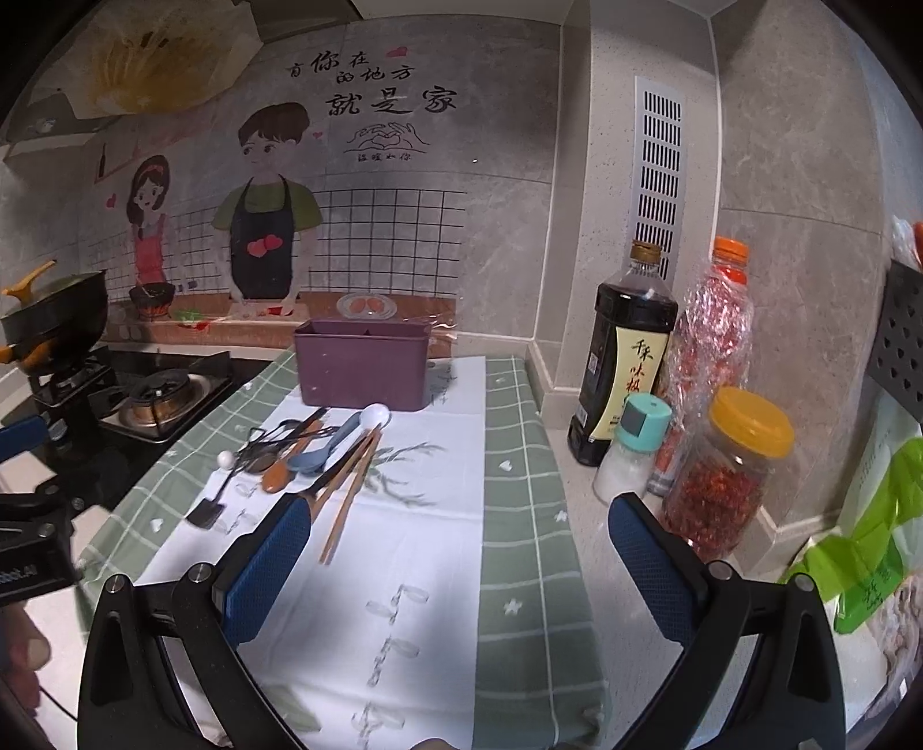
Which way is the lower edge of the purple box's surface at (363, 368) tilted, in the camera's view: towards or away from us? Away from us.
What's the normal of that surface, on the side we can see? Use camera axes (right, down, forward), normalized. [0.04, 0.40, -0.92]
